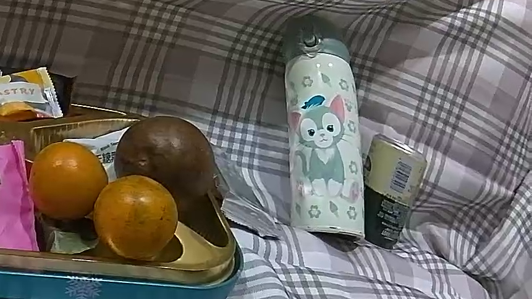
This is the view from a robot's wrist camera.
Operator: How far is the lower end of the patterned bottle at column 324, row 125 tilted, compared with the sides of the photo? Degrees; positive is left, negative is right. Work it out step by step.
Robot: Ends: lower column 329, row 236; upper column 308, row 15
Result: -5
